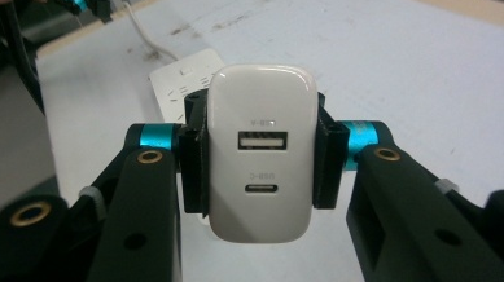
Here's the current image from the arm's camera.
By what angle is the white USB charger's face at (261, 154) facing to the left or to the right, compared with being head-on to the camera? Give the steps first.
Normal (right, down, forward): [0.04, 0.18, -0.98]
Result: Right by 4 degrees.

